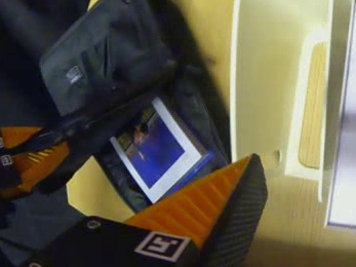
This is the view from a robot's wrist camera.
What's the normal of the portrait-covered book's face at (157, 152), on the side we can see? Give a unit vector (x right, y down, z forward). (-0.67, 0.14, -0.73)
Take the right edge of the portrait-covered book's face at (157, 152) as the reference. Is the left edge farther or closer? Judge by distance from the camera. farther
